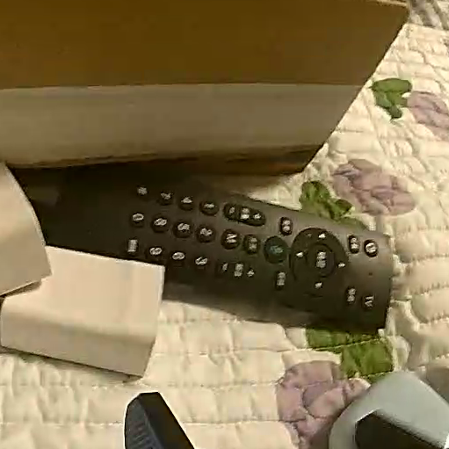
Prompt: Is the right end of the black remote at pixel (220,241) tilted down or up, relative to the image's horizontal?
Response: Down

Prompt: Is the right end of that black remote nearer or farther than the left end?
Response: Farther

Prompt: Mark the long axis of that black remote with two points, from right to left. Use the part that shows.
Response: (391,296) and (43,192)

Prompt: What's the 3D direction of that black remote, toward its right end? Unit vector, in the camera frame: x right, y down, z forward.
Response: (0.94, 0.27, 0.21)

